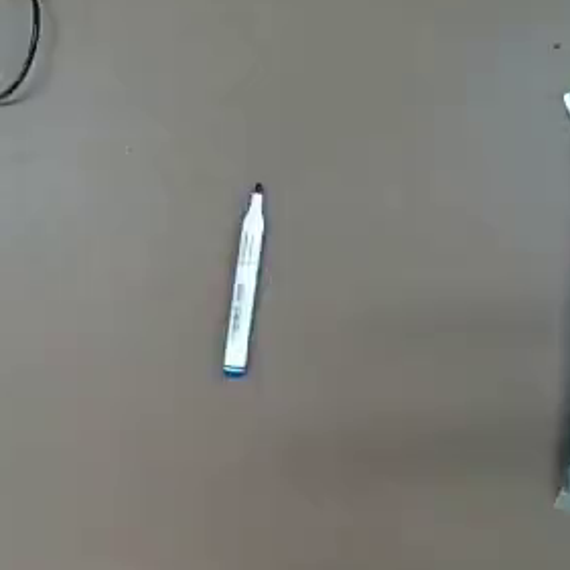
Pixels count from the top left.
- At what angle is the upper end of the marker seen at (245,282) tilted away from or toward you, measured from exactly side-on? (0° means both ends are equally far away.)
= 1° away from me
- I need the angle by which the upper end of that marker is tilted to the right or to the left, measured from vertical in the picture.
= 8° to the right
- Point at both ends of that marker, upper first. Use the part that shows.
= (258,185) and (233,376)
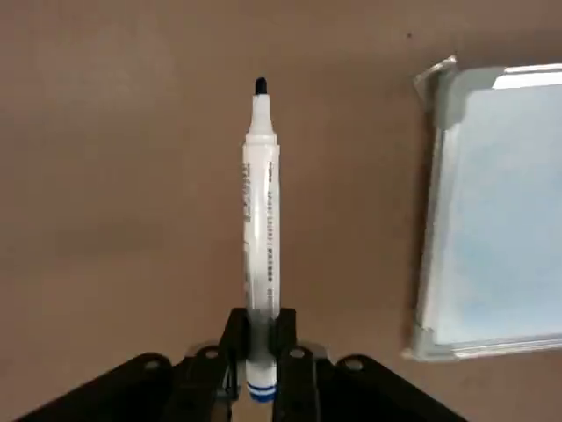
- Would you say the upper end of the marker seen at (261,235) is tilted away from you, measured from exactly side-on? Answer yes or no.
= No
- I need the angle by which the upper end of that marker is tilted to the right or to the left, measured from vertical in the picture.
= 0°
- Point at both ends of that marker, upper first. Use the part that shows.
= (262,77) and (260,402)
